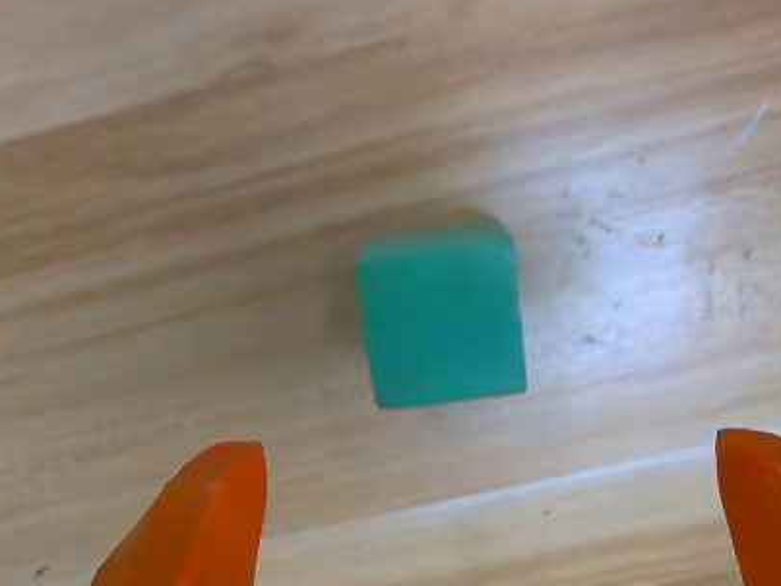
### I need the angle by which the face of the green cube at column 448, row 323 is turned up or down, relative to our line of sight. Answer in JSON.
{"direction": "down", "degrees": 15}

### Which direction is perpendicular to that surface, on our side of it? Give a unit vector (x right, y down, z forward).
[-0.06, 0.22, -0.97]

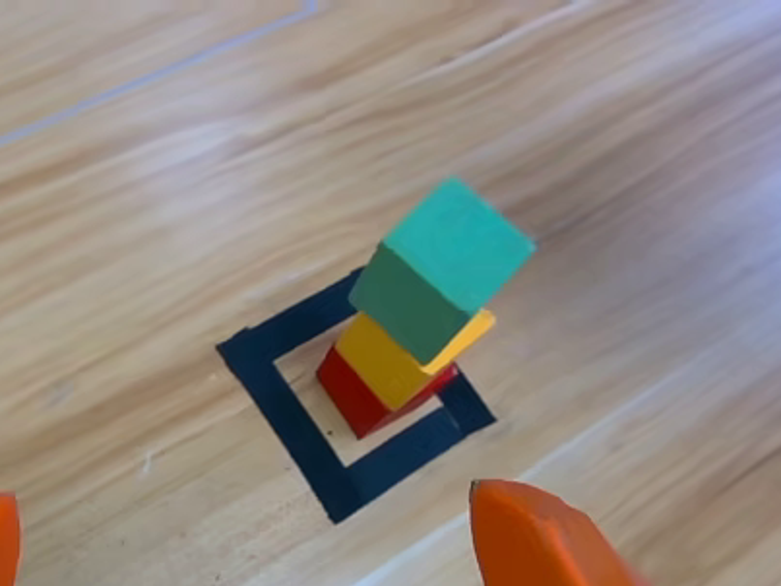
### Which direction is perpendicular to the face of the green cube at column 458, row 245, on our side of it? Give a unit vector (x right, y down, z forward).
[0.28, -0.49, -0.82]

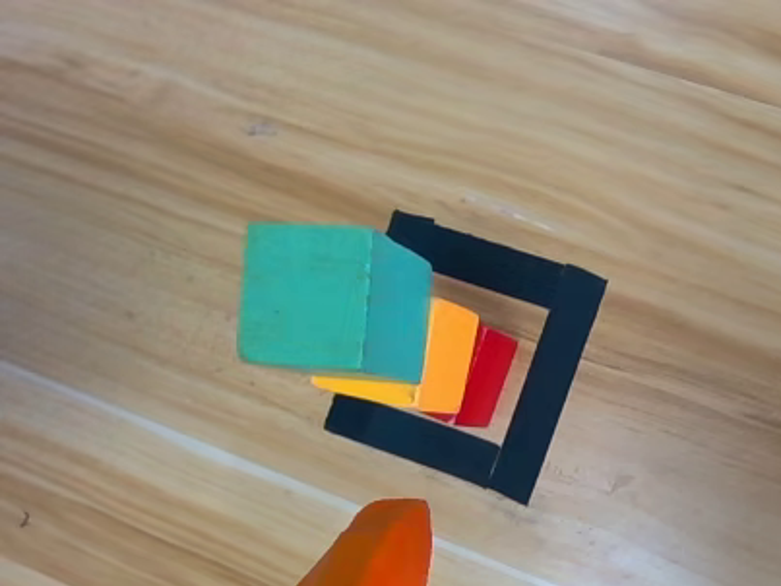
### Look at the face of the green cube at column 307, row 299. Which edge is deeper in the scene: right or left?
The left edge.

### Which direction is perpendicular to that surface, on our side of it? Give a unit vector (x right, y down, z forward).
[-0.44, -0.18, -0.88]

